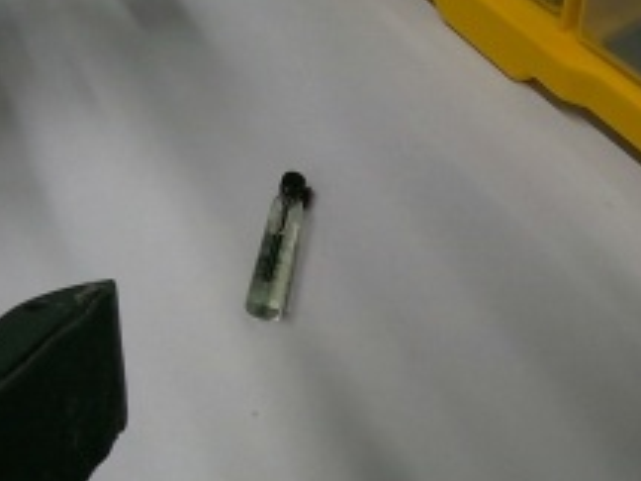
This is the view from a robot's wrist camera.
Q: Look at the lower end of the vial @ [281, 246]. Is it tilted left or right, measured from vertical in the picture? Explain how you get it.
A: Ends: lower [262, 319]; upper [299, 173]
Result: Left
